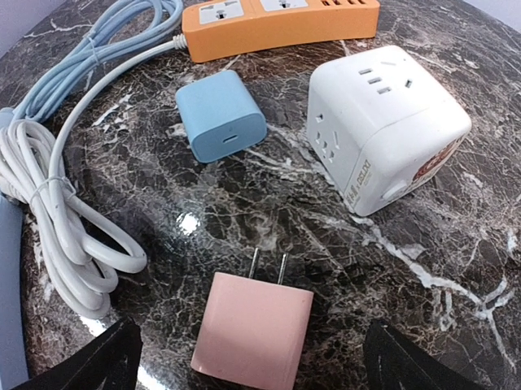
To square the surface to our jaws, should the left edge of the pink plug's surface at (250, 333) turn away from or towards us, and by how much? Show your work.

Normal (right, down, forward): x=-0.09, y=-0.41, z=-0.91
Line between the fingertips: x=1.00, y=-0.01, z=0.02
Result: turn it 6° towards us

